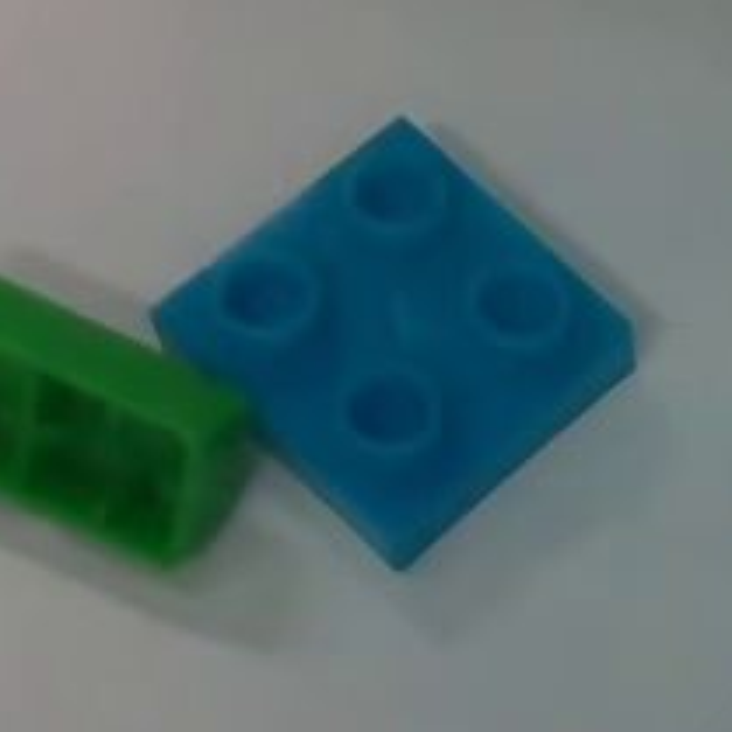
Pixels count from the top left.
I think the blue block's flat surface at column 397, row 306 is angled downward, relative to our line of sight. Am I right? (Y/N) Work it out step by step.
Normal (right, down, forward): [-0.04, -0.41, -0.91]
Result: N
